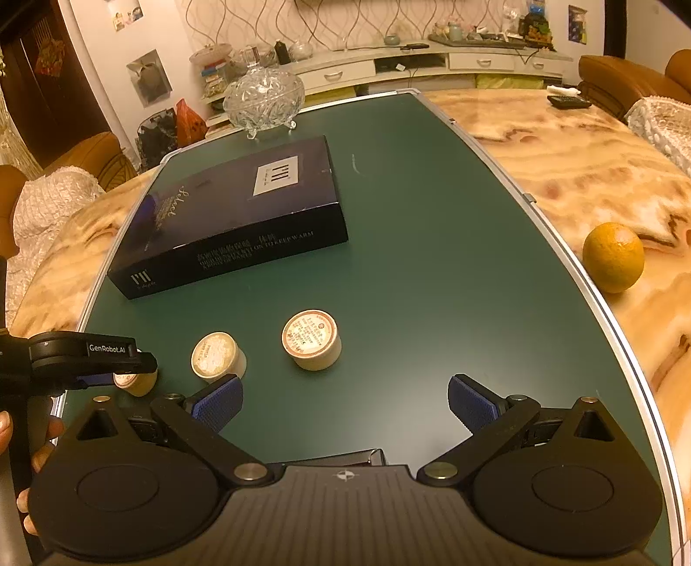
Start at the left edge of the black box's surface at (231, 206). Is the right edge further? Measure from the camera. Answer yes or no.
No.
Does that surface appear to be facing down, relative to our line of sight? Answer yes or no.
No.
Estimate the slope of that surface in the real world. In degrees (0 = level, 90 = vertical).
0°.
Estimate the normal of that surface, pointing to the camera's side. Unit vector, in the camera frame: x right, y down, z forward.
[-0.17, -0.63, -0.76]
